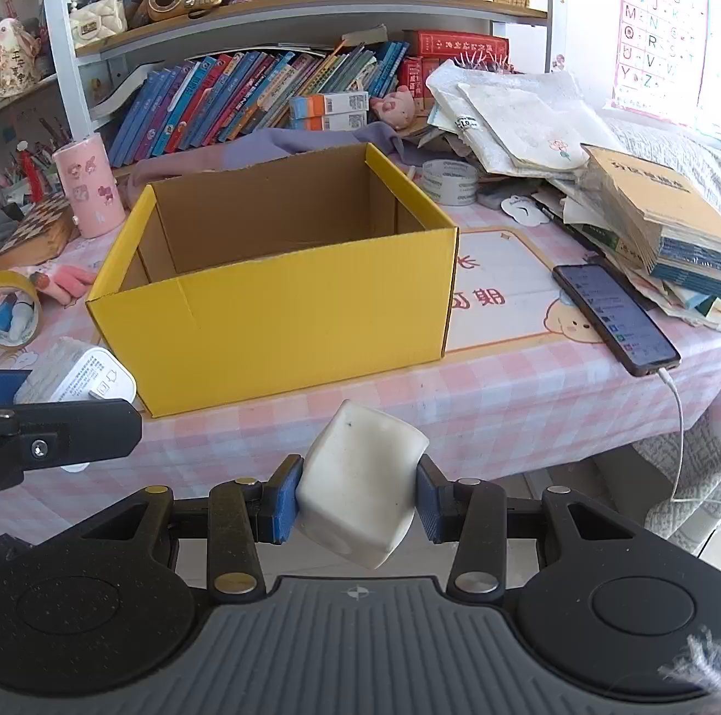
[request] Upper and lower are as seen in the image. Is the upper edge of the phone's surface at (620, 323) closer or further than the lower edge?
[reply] Further.
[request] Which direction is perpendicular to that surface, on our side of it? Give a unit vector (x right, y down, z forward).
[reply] x=-0.03, y=-0.70, z=-0.71
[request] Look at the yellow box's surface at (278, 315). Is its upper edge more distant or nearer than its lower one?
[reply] Nearer.
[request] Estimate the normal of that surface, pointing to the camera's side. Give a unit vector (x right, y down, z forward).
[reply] x=0.25, y=0.69, z=-0.68
